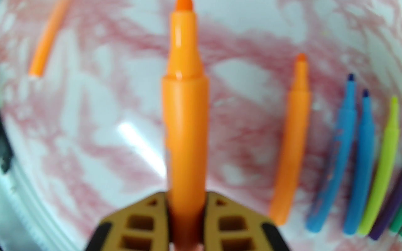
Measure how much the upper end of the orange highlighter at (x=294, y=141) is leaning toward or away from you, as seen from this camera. toward me by 7°
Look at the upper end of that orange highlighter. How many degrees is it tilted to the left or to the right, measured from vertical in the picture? to the right by 9°
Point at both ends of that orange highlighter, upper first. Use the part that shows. (x=301, y=53) and (x=273, y=224)
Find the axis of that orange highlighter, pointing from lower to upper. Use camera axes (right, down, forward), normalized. x=0.12, y=-0.99, z=-0.09
